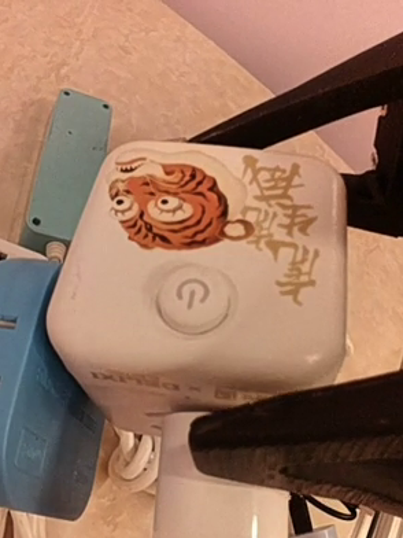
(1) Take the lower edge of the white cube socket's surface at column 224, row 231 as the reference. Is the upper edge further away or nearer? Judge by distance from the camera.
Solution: further away
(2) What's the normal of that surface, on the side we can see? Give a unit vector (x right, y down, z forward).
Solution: x=-0.04, y=-0.54, z=-0.84
